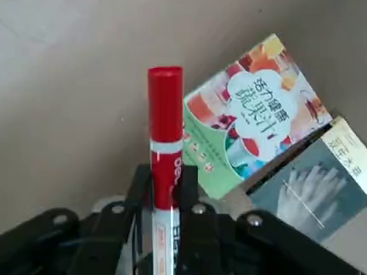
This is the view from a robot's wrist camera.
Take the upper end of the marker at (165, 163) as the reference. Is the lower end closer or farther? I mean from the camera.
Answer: Farther.
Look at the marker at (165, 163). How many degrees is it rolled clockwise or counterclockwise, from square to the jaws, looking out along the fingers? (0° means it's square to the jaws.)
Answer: 2 degrees clockwise.
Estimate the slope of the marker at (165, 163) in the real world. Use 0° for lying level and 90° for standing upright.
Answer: 5 degrees.
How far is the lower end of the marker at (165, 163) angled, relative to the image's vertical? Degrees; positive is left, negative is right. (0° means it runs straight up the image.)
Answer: 0
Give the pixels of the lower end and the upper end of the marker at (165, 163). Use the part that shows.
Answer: (164, 274) and (166, 66)
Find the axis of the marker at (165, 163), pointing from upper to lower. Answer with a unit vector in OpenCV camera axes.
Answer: [-0.02, 0.90, 0.43]
